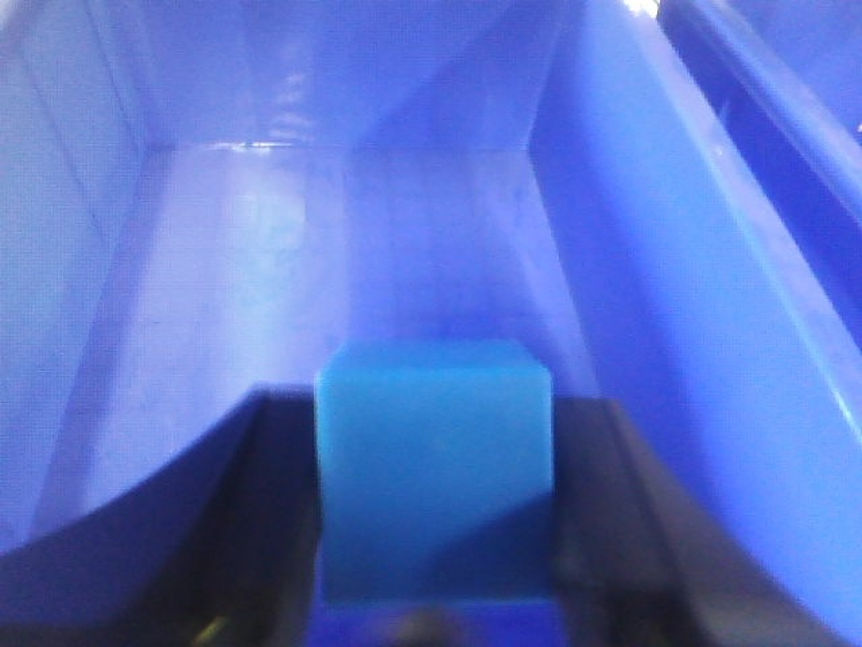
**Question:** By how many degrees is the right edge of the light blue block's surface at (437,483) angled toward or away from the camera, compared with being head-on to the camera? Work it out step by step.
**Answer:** Normal (right, down, forward): (0.04, 0.12, -0.99)
Result: 3° away

